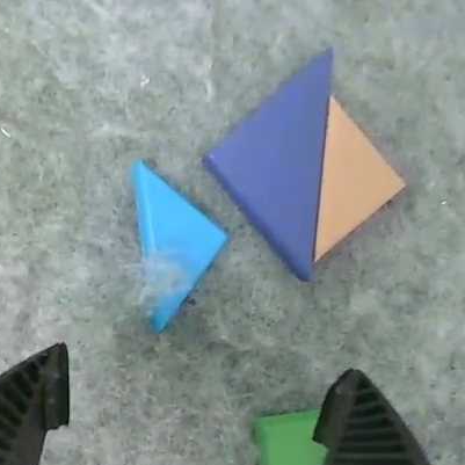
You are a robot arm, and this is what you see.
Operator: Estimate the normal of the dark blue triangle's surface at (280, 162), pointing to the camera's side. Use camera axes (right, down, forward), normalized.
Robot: [0.29, -0.03, -0.96]
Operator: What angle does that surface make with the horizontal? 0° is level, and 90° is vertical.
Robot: 1°
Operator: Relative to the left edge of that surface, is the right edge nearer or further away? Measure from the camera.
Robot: further away
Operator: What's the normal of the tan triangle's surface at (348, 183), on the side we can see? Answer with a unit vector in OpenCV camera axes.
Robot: [0.29, -0.04, -0.96]
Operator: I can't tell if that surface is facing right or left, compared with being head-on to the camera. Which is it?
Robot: right
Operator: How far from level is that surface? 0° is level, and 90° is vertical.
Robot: 1°
